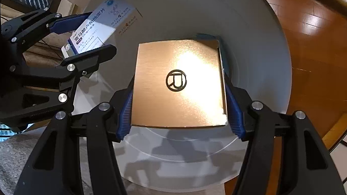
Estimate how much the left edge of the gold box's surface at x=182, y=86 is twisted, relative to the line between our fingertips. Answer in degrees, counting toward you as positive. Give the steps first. Normal (right, down, forward): [-0.17, -0.21, -0.96]
Line between the fingertips: [1.00, 0.01, -0.05]
Result: -7
